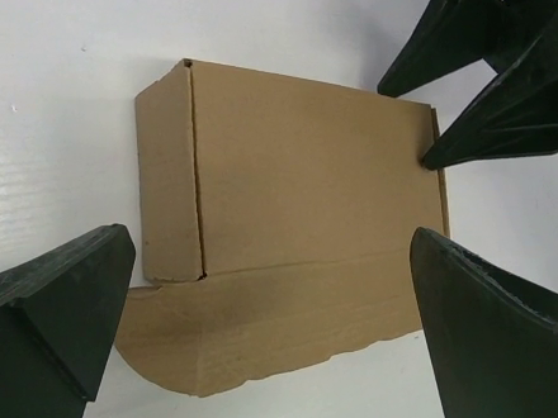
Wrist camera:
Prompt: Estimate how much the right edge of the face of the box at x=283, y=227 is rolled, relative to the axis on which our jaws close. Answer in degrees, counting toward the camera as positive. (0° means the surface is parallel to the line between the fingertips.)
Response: -40

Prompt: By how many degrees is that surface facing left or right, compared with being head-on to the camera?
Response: 40 degrees right.

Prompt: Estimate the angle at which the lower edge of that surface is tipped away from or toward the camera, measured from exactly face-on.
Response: 4 degrees toward.

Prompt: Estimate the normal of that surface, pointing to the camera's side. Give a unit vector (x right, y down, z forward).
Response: x=0.64, y=-0.08, z=-0.77

